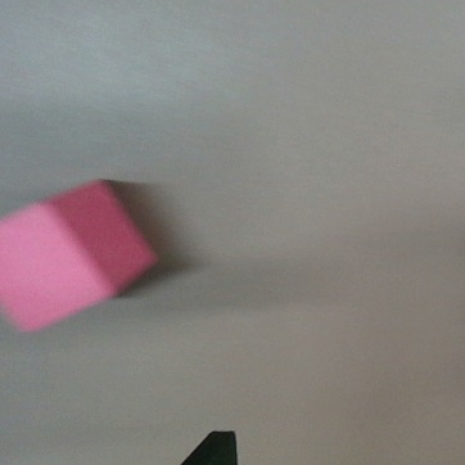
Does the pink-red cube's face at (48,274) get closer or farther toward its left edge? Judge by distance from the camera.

farther

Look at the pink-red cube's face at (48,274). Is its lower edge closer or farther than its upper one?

farther

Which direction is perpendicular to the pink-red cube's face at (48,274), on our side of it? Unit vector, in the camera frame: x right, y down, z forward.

(-0.25, 0.29, -0.92)

